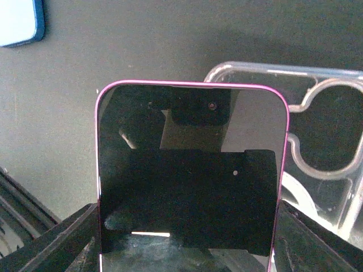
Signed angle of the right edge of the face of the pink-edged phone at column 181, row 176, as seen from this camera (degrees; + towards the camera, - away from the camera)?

0

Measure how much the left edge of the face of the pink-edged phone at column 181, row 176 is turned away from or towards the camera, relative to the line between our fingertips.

1 degree towards.

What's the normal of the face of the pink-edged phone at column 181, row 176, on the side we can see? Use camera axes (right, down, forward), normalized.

x=0.00, y=0.03, z=-1.00

